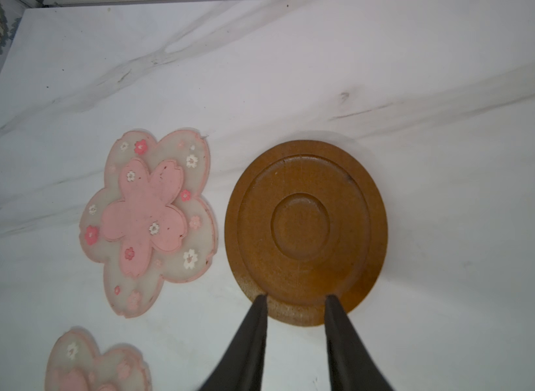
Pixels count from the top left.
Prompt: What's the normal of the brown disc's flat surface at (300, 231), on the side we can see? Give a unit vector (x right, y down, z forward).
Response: x=-0.38, y=-0.10, z=-0.92

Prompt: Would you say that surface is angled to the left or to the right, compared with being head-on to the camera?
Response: Left.

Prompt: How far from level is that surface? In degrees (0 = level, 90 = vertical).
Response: 3 degrees.

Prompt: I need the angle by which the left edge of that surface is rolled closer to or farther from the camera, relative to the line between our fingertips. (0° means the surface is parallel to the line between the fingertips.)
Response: 15 degrees farther.

